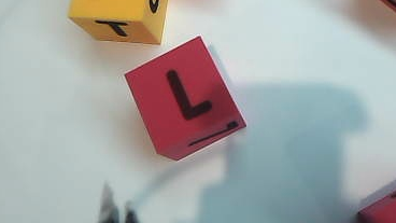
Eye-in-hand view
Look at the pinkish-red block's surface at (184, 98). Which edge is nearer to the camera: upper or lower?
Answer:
the lower edge
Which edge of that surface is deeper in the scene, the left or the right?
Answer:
the left edge
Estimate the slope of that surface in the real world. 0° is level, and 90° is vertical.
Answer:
1°
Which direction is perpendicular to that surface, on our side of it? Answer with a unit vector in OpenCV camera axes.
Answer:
(-0.18, -0.17, -0.97)
